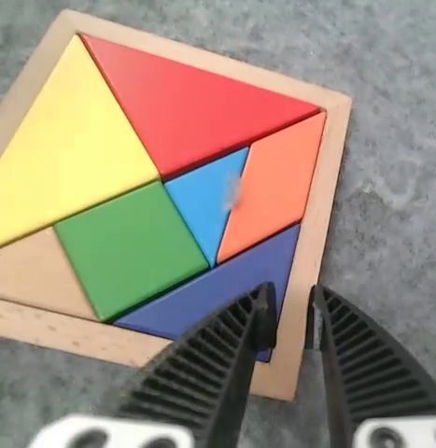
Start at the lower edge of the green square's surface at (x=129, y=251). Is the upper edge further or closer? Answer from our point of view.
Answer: Further
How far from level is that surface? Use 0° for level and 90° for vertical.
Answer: 1°
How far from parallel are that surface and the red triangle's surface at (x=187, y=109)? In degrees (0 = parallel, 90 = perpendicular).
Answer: 2°
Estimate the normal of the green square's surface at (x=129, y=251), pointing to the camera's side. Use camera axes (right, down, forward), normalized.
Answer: [0.00, -0.33, -0.94]
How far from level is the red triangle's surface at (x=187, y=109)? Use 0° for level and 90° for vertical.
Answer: 2°
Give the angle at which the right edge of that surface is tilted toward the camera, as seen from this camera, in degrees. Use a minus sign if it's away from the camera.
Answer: 3
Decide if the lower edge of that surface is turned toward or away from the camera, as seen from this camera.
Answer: Toward the camera
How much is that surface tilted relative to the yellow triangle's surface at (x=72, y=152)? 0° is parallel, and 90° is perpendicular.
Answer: 1°
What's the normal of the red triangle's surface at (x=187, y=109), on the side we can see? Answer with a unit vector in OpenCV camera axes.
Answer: [0.00, -0.37, -0.93]
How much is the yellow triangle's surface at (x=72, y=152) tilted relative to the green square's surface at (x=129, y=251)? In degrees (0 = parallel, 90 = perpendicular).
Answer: 4°
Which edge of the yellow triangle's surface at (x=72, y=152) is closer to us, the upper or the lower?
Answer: The lower edge
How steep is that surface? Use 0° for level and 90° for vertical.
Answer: 3°
